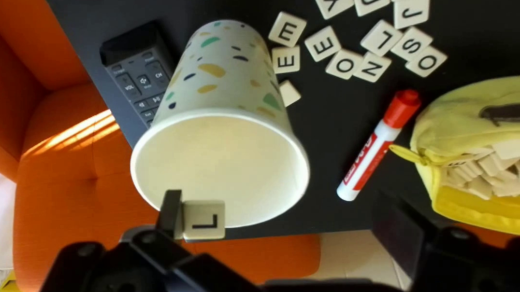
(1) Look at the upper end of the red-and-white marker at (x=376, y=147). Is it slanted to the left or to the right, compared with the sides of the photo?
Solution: right
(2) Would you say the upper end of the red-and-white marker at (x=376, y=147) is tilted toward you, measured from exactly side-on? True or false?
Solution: true
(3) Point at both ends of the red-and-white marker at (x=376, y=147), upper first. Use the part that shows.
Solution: (x=414, y=90) and (x=341, y=199)
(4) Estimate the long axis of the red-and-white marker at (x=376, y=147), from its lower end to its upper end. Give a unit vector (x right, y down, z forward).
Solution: (0.22, -0.70, -0.68)
